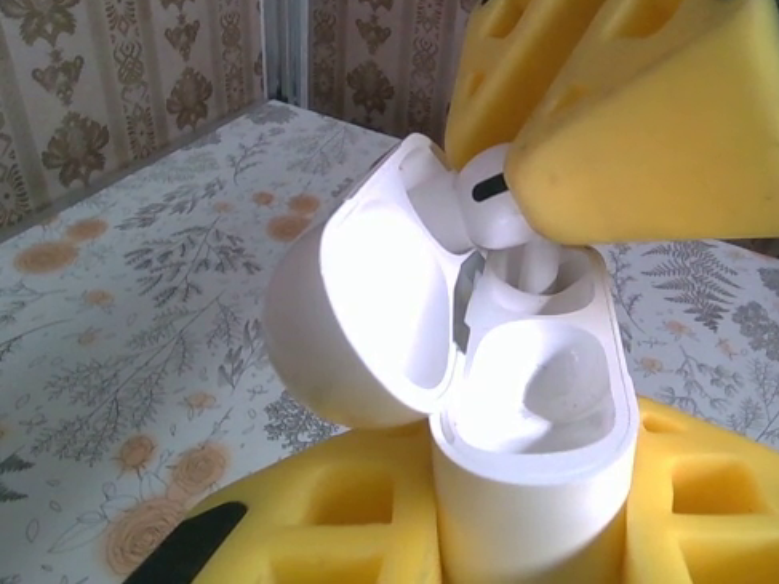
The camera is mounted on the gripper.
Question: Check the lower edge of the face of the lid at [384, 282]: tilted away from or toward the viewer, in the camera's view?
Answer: toward the viewer

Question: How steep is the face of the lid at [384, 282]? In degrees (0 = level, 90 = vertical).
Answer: 40 degrees

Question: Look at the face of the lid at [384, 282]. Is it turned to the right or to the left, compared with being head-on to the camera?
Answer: to the right

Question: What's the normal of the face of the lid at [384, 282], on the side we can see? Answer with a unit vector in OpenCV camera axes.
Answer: (0.66, -0.44, -0.60)

